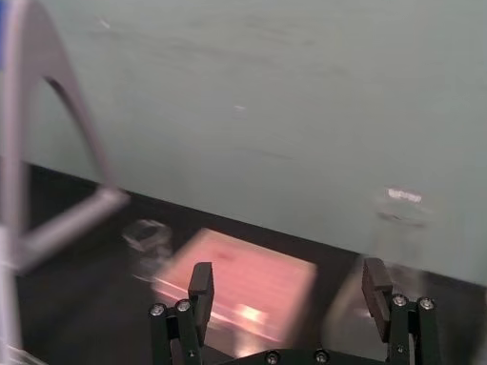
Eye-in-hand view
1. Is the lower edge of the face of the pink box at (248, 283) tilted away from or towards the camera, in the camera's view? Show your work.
Normal (right, down, forward): (0.02, -0.86, -0.51)
Result: Towards
